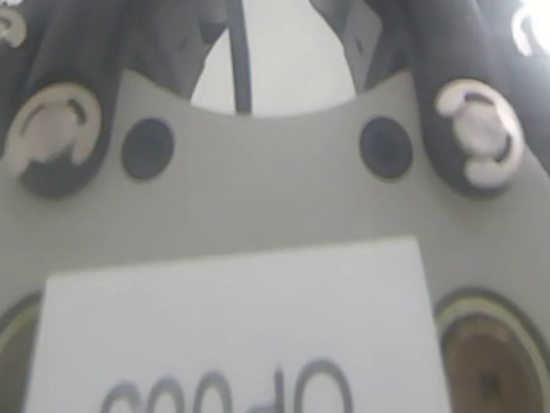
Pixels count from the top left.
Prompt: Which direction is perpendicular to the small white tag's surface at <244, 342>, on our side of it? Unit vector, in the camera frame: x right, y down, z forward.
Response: x=0.03, y=-0.25, z=-0.97

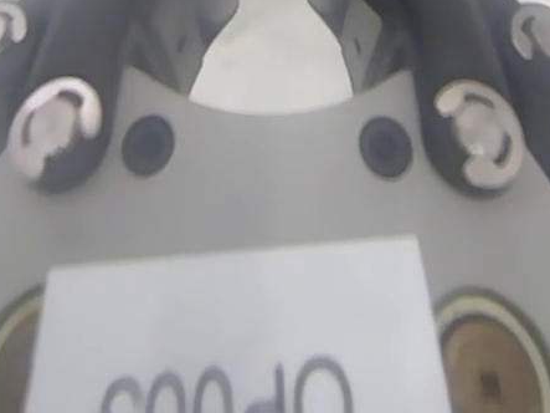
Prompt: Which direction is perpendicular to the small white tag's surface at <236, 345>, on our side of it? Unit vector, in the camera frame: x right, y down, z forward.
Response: x=-0.02, y=-0.42, z=-0.91

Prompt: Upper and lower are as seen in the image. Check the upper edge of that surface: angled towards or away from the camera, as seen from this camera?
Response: Away.

